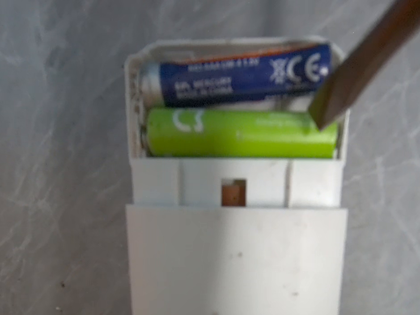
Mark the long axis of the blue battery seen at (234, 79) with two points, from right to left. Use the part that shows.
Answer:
(331, 68) and (140, 89)
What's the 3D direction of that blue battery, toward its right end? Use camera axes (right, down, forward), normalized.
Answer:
[0.98, -0.08, -0.16]
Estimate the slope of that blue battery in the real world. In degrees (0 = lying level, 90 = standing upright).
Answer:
10 degrees
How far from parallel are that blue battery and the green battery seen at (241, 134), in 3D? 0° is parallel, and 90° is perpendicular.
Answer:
7 degrees
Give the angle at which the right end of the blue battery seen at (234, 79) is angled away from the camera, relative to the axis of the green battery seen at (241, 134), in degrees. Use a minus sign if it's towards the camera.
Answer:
-2
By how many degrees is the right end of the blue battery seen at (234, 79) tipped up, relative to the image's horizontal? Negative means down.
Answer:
6
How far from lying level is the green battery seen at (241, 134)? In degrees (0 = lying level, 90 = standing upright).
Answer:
14 degrees
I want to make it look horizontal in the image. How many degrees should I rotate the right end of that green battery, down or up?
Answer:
Turn it up by 2 degrees
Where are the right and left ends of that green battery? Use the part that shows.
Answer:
(337, 138) and (145, 131)
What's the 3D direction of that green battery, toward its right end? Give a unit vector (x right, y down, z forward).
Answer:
[0.99, 0.02, -0.11]
